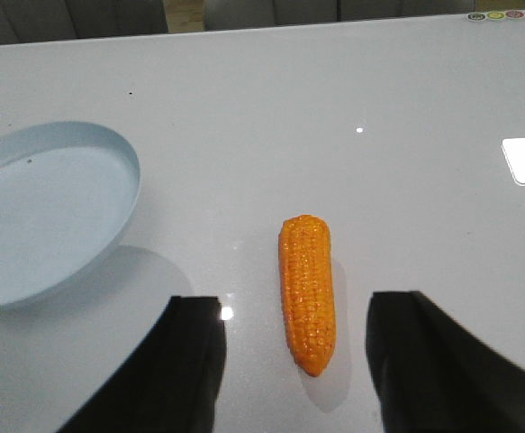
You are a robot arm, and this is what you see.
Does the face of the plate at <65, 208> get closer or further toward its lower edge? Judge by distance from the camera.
Closer.
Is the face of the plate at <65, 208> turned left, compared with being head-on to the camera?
Yes.
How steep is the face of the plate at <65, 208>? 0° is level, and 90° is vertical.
18°.
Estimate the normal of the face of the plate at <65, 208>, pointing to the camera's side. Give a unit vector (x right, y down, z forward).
(-0.15, -0.42, -0.89)
